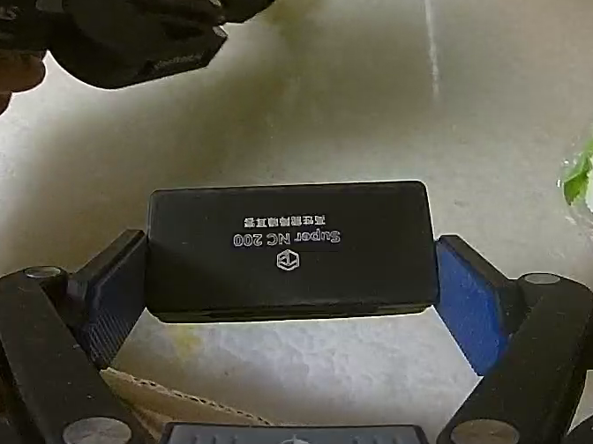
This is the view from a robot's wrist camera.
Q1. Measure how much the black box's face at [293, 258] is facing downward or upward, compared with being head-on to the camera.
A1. Upward by 21°

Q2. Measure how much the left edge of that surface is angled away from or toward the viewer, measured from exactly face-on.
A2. Away from the viewer by 1°

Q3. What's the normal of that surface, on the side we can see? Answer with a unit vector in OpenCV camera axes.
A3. x=-0.01, y=-0.41, z=-0.91

